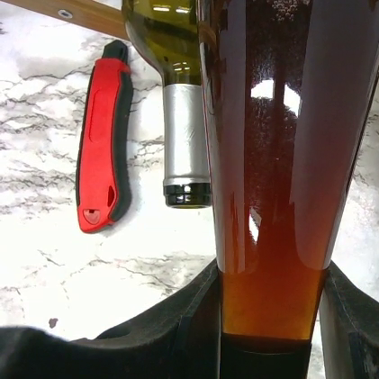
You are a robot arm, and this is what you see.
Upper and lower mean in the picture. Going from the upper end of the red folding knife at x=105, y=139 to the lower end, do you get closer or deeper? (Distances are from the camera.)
closer
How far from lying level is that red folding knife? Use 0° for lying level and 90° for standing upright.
2°
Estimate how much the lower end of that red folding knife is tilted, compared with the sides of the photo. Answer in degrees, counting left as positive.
3
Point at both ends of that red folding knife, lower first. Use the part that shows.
x=99, y=233 and x=111, y=38
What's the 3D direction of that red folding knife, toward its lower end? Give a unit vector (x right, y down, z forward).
x=-0.05, y=0.99, z=-0.14
